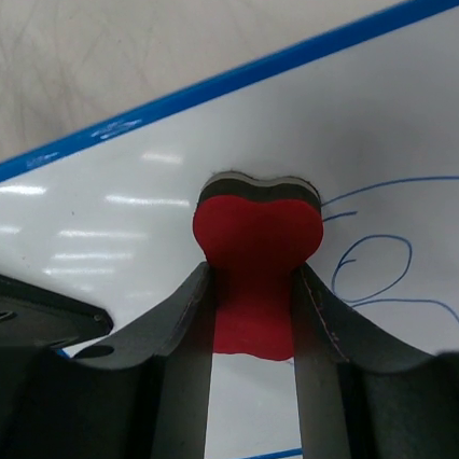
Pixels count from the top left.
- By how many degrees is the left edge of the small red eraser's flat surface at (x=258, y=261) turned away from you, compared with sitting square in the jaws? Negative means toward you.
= 1
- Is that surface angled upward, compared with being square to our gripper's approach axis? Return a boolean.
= true
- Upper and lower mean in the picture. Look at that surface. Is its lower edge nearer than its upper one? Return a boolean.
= false
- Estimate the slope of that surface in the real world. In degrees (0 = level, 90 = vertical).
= 36 degrees
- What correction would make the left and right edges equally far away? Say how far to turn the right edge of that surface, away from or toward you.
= turn it 1 degree away from me
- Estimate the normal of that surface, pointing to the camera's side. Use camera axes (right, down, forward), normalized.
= (-0.08, 0.57, -0.82)
